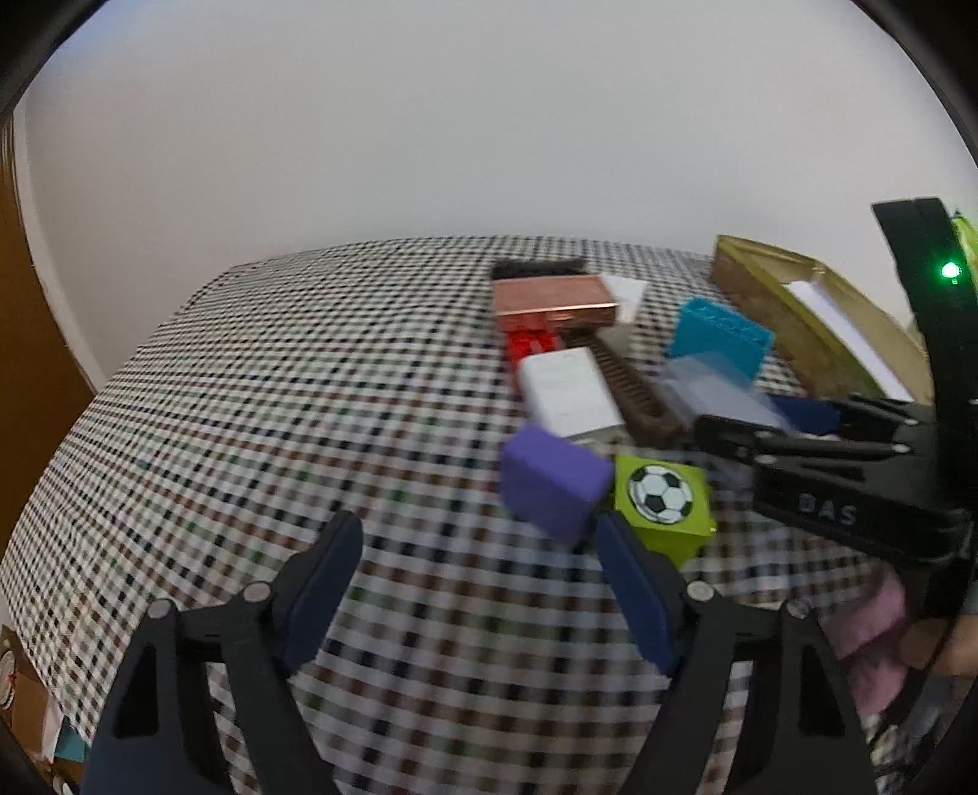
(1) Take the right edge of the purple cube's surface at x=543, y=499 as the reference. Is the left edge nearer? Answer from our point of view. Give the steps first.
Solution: Normal (right, down, forward): [-0.61, 0.46, -0.64]
Result: no
